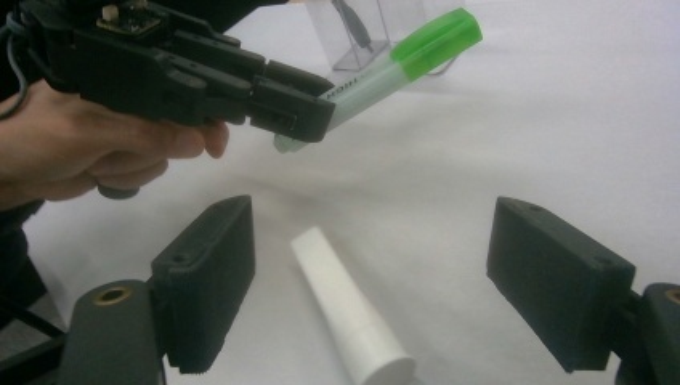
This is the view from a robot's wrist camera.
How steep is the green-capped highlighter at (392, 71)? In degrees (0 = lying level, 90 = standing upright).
14 degrees.
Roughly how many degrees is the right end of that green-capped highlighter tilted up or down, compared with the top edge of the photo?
34 degrees up.
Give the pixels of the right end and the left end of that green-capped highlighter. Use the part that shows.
(474, 17) and (321, 119)
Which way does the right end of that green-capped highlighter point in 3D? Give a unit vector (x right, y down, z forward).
(0.83, -0.49, -0.28)
